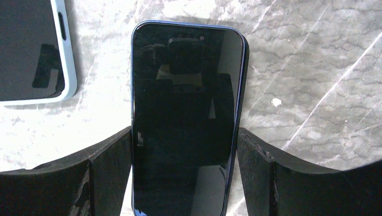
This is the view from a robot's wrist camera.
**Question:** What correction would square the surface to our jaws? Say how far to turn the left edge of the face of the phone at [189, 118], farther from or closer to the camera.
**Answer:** turn it farther from the camera by 5°

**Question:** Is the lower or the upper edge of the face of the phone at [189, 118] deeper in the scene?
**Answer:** lower

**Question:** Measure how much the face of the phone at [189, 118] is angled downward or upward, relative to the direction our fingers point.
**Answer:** up by 40°

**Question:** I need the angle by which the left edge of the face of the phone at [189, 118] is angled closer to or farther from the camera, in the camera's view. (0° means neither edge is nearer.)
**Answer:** closer by 3°

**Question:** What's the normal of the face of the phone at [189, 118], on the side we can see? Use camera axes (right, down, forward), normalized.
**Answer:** (0.06, 0.18, -0.98)

